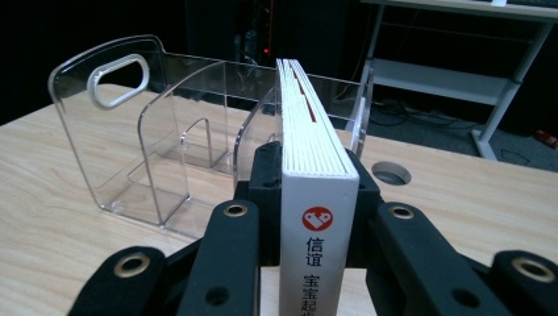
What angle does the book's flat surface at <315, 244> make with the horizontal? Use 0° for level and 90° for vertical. 77°
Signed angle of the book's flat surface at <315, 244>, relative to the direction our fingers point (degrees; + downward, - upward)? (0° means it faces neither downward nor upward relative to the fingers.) 6
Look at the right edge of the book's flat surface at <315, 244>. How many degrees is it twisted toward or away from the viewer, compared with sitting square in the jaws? 1° away from the viewer
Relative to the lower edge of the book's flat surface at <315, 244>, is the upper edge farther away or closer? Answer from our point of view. closer
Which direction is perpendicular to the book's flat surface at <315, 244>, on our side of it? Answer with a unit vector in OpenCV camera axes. (0.02, 0.39, -0.92)
